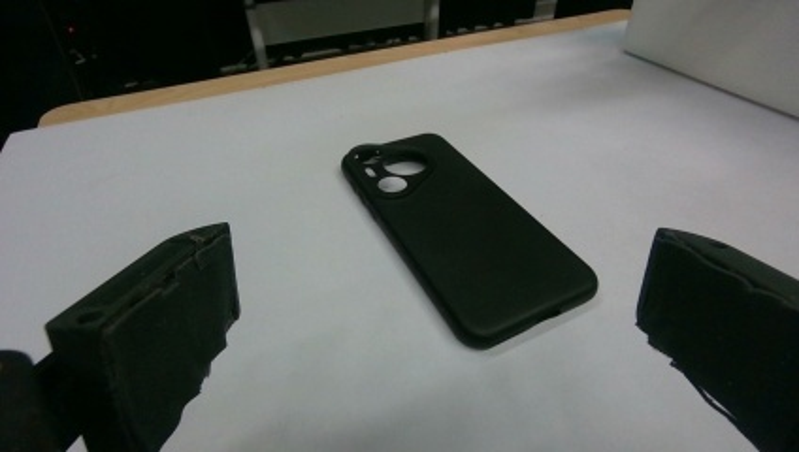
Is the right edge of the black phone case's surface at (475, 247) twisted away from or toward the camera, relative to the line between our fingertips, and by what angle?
0°
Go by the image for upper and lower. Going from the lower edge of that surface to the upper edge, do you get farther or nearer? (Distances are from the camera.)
Farther
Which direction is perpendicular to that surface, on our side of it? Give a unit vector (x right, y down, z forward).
(-0.01, -0.74, -0.68)
